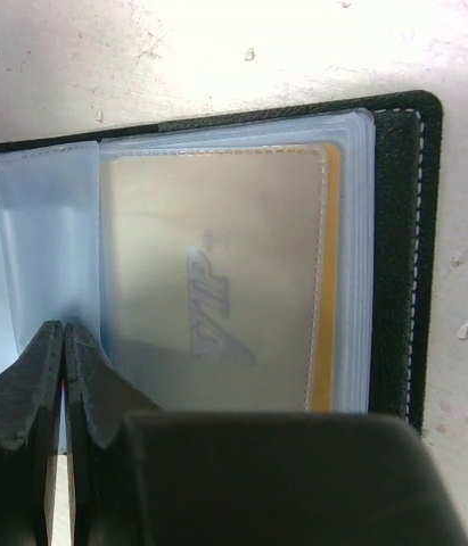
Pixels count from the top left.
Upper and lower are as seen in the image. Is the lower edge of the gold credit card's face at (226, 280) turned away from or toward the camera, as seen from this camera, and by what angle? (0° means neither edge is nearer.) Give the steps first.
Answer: Normal (right, down, forward): [-0.26, 0.26, -0.93]
Result: away by 17°
